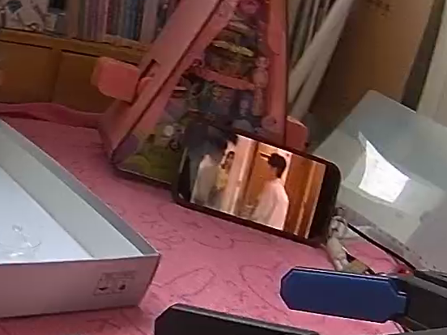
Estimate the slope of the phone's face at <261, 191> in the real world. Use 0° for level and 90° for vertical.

71°.

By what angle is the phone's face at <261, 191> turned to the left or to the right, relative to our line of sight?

20° right.

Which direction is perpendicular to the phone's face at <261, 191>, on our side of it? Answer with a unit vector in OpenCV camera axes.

x=0.28, y=-0.01, z=-0.96

